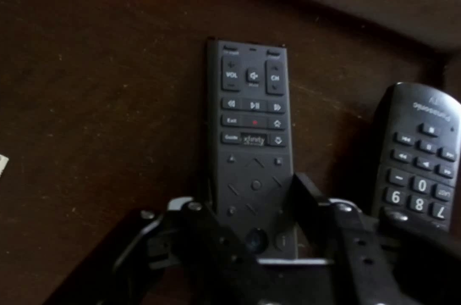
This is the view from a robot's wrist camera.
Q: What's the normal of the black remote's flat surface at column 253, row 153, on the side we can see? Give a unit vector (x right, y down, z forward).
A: (0.26, -0.18, -0.95)
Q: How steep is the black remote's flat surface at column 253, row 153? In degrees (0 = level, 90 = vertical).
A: 5 degrees
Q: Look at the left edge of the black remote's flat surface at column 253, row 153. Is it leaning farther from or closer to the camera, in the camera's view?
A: Closer to the camera
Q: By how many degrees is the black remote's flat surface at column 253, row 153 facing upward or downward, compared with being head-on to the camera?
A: Upward by 11 degrees
